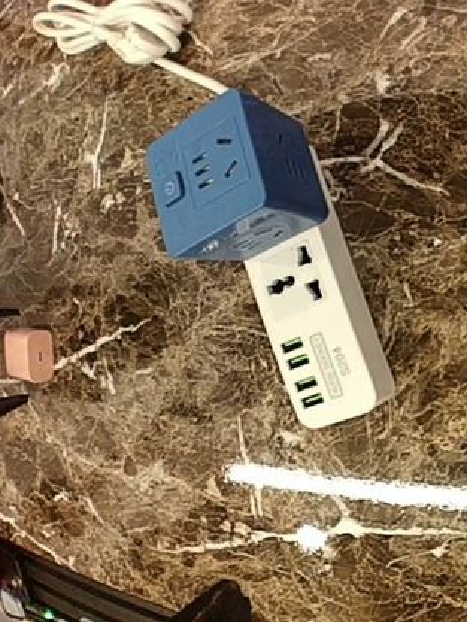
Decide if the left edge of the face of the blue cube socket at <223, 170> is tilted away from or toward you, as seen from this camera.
Away.

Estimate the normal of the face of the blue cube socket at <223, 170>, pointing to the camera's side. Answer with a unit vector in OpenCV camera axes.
x=-0.59, y=0.06, z=-0.81

